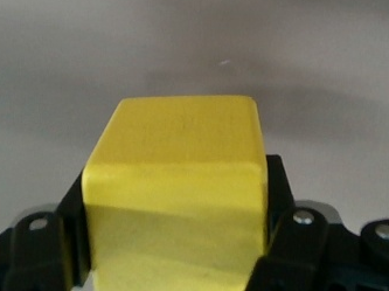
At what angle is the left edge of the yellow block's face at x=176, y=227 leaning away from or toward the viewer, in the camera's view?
Away from the viewer by 7°.
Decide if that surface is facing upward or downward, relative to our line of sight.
Downward.
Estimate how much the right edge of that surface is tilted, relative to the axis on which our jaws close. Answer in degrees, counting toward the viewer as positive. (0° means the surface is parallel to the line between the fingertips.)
2
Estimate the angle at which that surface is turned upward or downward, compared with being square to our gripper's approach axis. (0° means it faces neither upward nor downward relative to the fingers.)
Downward by 2°.
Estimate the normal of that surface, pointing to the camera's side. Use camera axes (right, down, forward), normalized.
(-0.07, 0.43, -0.90)
